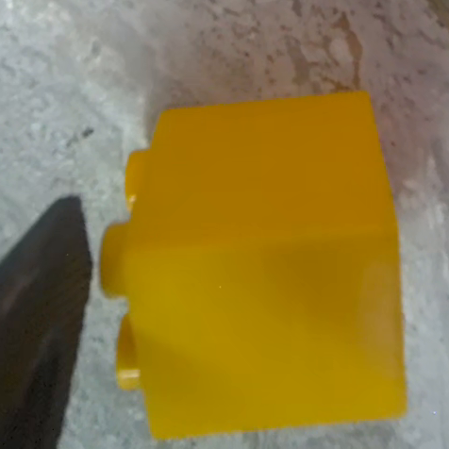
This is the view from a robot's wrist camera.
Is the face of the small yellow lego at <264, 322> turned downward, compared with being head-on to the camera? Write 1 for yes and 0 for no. 1
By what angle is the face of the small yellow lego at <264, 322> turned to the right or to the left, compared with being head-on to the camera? left by 1°
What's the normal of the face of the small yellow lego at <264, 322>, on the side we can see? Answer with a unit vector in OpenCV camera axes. [-0.06, 0.66, -0.75]
